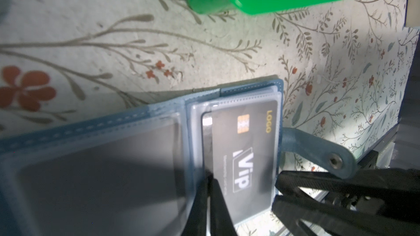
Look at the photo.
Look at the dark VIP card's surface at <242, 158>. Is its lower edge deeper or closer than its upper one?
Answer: deeper
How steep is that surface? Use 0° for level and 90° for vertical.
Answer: 7 deg
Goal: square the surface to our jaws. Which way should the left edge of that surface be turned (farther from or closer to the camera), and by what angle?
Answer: turn it 22 deg farther from the camera
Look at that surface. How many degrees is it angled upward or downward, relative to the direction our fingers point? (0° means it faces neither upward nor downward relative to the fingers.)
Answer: 14 deg up
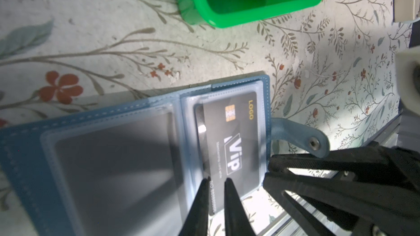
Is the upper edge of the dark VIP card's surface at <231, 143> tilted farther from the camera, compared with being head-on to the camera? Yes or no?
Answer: no
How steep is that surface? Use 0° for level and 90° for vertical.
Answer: 1 deg
